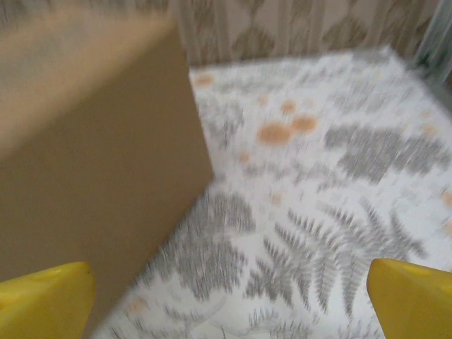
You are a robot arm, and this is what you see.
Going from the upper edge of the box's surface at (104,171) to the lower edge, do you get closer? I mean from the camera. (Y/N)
N
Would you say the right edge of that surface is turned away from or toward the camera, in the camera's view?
Away
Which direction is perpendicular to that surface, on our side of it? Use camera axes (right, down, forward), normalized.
[0.83, 0.35, -0.44]
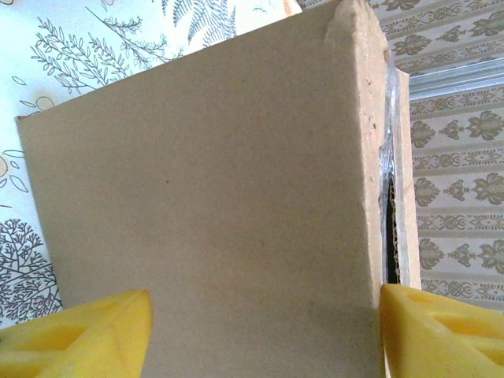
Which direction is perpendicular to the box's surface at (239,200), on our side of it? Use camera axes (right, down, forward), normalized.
[-0.49, 0.15, -0.86]
